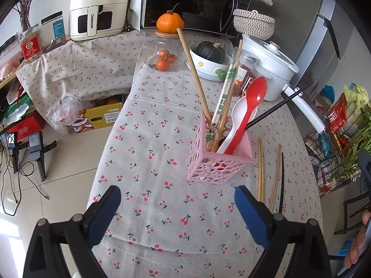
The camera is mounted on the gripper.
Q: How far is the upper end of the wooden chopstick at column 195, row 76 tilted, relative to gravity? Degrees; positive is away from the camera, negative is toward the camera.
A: 8
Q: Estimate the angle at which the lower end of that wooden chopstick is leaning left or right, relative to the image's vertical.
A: right by 18 degrees
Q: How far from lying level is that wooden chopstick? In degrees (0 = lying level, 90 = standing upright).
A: 58 degrees
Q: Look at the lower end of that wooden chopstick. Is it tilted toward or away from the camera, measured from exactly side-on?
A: away from the camera
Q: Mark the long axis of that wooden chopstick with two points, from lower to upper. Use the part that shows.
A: column 210, row 127 and column 177, row 28
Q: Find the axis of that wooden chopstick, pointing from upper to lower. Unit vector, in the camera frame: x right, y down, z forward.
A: x=0.31, y=0.72, z=0.63
